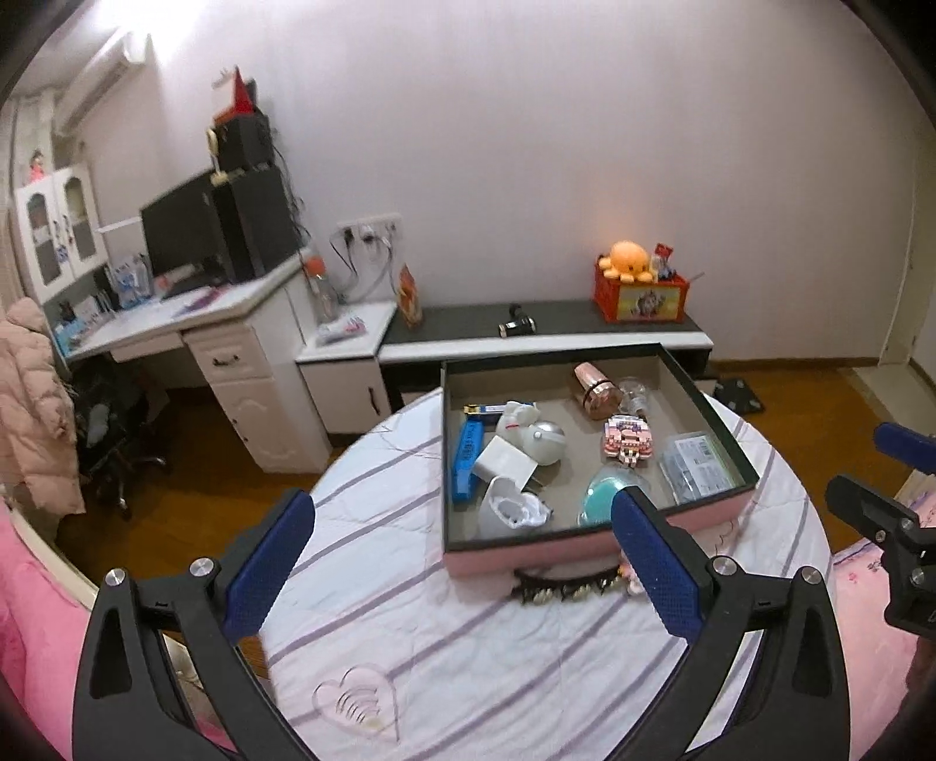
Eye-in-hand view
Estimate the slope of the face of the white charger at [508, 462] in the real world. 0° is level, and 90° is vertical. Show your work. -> Normal (right, down, forward): x=0.24, y=-0.66, z=-0.71
Up: x=-0.08, y=-0.80, z=-0.60
Result: 22°
